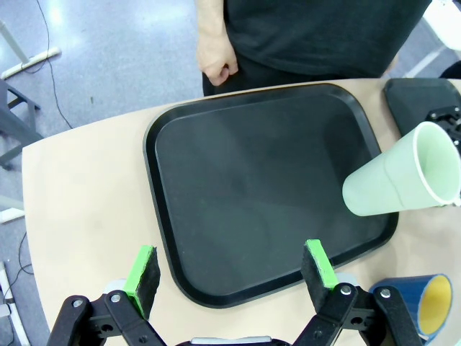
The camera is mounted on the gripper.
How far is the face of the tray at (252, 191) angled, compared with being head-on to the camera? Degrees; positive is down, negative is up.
-12
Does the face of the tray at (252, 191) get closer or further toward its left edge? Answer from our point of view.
closer
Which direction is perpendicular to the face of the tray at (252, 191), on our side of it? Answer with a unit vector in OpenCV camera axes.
(0.14, -0.27, -0.95)
